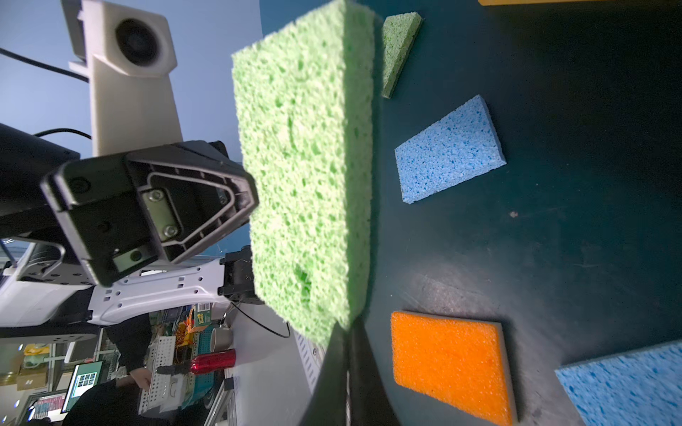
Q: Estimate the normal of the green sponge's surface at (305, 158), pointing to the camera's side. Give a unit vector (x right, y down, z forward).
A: [-0.67, 0.24, -0.70]
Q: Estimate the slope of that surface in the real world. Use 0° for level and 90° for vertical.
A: 24°
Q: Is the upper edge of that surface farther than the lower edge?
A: no
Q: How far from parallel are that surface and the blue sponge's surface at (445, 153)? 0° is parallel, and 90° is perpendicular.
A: 24°
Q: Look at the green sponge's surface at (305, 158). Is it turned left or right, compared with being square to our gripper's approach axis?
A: left
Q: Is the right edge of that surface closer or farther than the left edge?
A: closer
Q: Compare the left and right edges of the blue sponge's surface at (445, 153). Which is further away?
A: the left edge
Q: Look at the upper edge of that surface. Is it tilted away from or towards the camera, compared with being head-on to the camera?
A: away from the camera
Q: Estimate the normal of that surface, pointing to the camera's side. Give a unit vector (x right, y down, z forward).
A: [-0.81, -0.14, -0.58]
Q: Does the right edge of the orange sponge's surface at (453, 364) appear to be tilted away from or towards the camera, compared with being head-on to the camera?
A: towards the camera
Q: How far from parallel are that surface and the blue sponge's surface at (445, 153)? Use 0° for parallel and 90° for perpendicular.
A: 2°
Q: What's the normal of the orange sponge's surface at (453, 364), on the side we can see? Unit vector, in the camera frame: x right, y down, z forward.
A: [-0.80, -0.17, -0.58]
